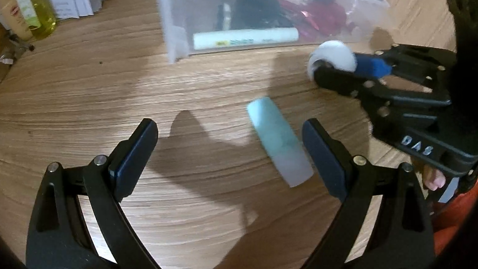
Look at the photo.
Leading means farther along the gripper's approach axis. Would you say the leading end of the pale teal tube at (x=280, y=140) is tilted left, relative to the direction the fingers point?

yes

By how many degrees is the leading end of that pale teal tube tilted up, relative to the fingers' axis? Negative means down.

38

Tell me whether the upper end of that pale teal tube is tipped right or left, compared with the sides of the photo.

left

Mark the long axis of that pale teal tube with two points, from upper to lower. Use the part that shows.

(x=257, y=98) and (x=303, y=182)

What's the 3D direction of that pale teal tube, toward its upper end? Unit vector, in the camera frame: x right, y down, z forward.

(-0.41, -0.88, 0.25)

